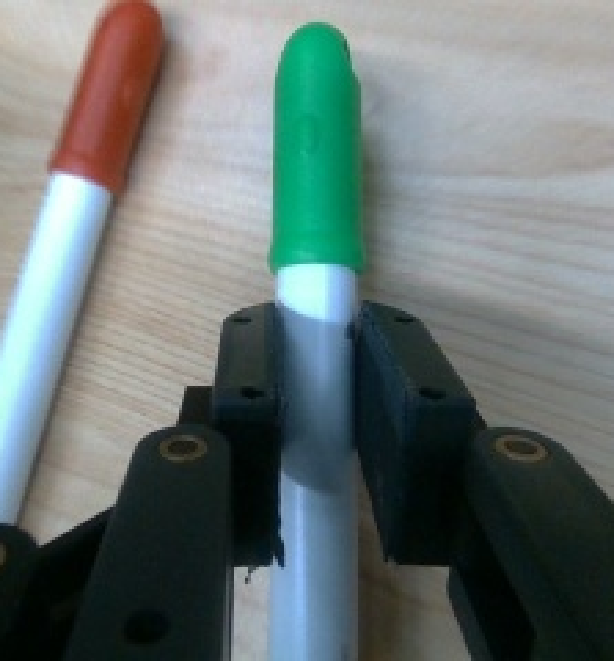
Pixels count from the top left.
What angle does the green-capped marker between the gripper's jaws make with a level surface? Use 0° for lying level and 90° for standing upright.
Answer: 0°.
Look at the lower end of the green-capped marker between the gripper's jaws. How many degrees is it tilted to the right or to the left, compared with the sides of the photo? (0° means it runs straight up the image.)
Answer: To the right by 2°.
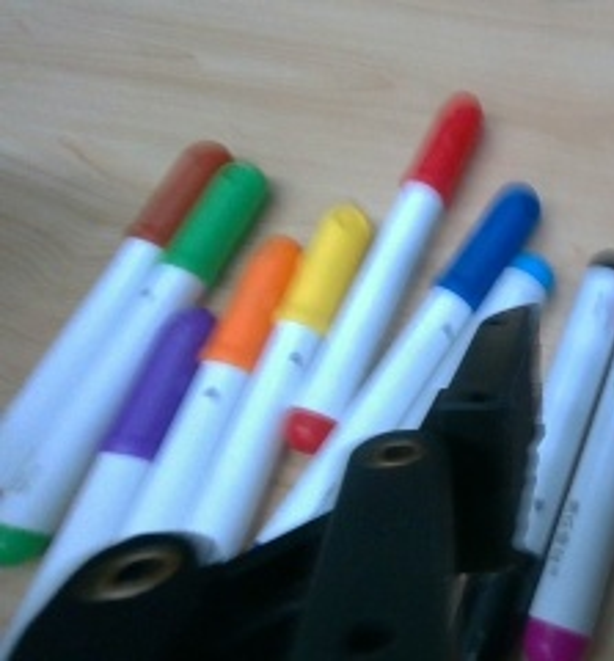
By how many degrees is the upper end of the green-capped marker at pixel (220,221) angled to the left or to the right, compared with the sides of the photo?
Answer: To the right by 33°.
